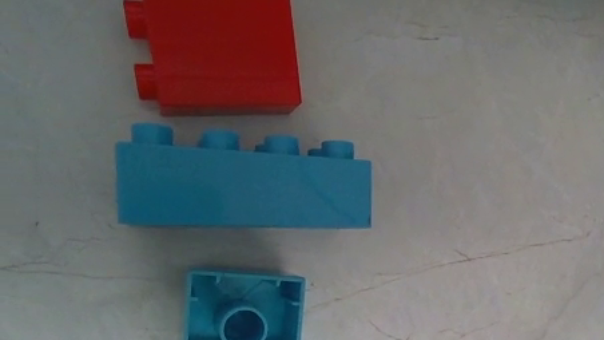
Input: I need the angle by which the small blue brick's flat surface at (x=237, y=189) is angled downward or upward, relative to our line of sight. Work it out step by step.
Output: Normal (right, down, forward): (0.23, -0.09, -0.97)
Result: Up by 3°
